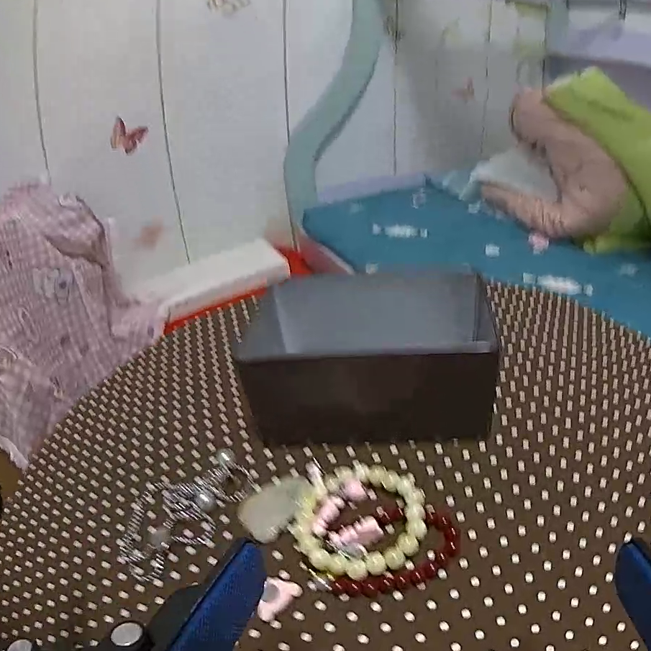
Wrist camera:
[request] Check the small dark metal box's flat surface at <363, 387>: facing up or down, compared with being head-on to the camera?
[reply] down
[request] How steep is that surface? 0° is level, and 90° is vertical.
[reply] 90 degrees
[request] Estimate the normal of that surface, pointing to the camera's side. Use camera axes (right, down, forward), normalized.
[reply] [-0.14, 0.53, -0.83]
